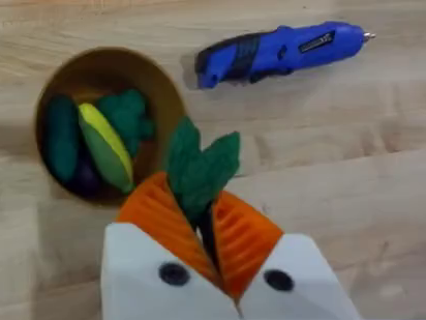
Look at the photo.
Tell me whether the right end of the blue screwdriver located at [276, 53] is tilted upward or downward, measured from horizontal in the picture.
Upward.
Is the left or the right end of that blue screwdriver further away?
The right end.
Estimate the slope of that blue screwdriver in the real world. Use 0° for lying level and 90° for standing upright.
4°.
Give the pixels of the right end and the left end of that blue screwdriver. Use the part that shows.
[374, 35] and [195, 67]
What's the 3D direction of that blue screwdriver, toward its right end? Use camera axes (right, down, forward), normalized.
[0.88, -0.19, 0.44]
